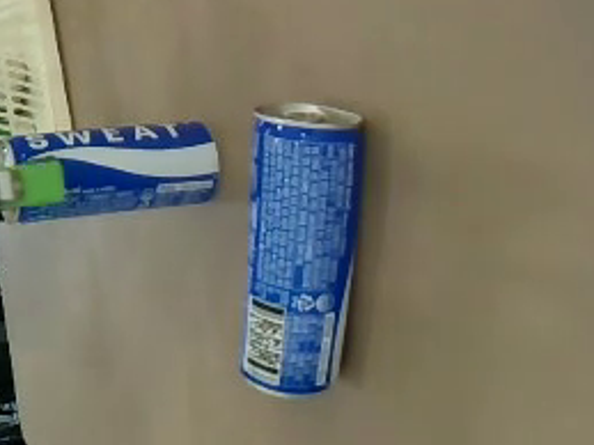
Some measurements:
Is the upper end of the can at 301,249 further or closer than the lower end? Closer.
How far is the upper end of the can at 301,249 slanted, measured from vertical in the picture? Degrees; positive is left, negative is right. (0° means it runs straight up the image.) -6
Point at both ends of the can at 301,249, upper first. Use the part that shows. 313,104 and 282,394
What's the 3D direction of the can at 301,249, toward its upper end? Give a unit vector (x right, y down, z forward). (0.11, -0.96, -0.26)
